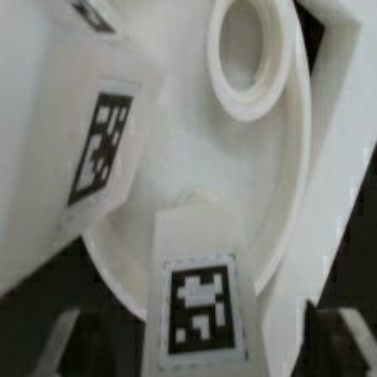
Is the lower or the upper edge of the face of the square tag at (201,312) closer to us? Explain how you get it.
Normal (right, down, forward): x=-0.07, y=-0.84, z=-0.54
Result: lower
